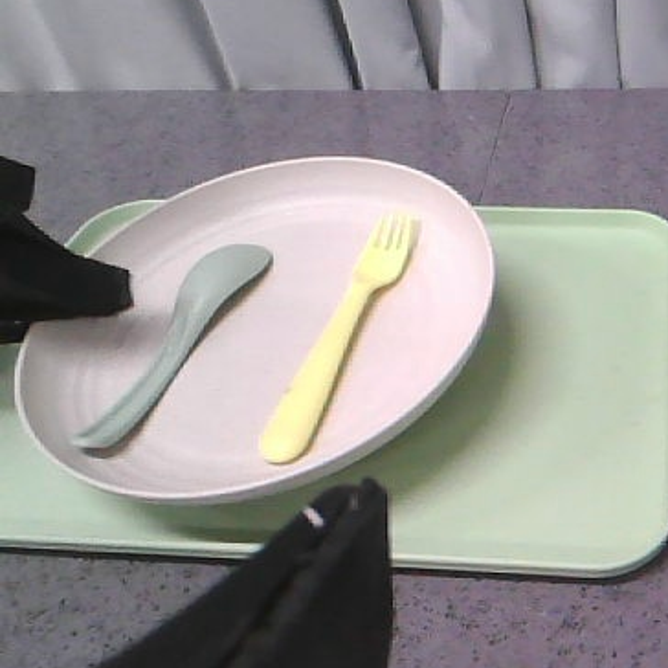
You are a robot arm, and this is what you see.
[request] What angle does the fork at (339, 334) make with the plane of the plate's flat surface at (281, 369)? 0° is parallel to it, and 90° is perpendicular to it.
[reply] 3 degrees.
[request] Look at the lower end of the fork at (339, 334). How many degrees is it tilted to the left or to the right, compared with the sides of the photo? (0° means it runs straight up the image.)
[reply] 28 degrees left.
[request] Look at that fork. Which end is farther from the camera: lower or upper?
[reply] Upper.
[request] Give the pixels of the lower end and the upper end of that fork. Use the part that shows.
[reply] (271, 462) and (403, 211)
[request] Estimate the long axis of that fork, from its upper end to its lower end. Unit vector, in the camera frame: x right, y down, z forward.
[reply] x=-0.35, y=0.69, z=-0.64
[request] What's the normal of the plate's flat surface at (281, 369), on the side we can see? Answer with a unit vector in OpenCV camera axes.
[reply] x=-0.18, y=-0.75, z=-0.64
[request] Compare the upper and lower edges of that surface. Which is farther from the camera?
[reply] Upper.
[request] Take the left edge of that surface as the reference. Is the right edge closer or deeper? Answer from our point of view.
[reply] Closer.
